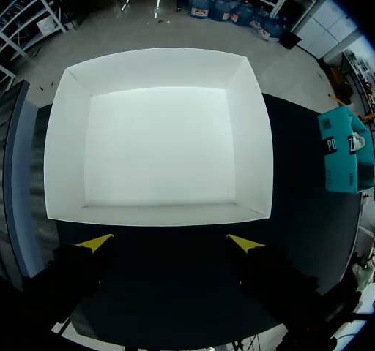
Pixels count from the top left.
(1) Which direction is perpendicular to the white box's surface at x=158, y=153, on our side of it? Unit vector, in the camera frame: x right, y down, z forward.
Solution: [0.11, -0.02, -0.99]
